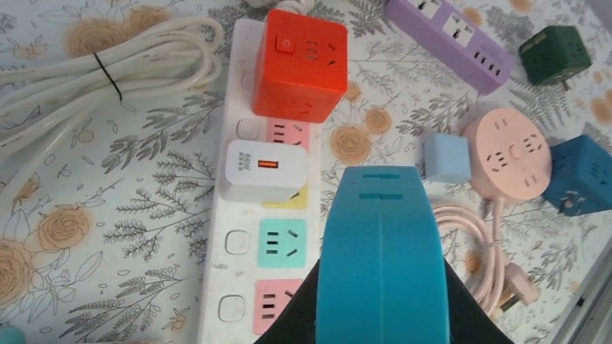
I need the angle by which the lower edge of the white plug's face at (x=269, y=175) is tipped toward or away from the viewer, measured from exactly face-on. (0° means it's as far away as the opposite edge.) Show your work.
Normal (right, down, forward): x=0.24, y=-0.26, z=-0.94
Result: Toward the viewer by 14°
